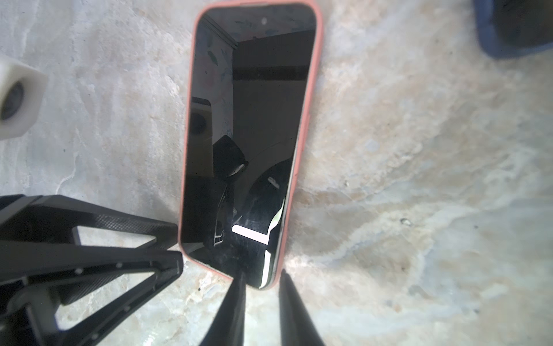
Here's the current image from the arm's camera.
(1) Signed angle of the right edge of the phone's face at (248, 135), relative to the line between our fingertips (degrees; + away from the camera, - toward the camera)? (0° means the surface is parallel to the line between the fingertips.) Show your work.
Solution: Normal (right, down, forward): x=-0.24, y=0.14, z=-0.96
Line between the fingertips: x=1.00, y=0.00, z=0.08
Result: -18
